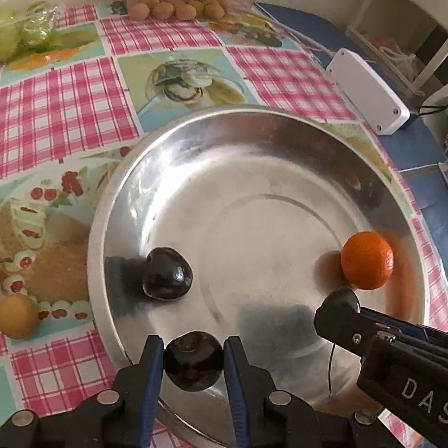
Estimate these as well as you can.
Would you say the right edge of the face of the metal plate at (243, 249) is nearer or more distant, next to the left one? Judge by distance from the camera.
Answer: More distant
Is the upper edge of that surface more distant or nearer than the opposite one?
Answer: More distant
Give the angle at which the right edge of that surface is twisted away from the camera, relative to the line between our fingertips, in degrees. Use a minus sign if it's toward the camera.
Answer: 8
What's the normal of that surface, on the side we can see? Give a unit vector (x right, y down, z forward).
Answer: [0.27, -0.40, -0.88]
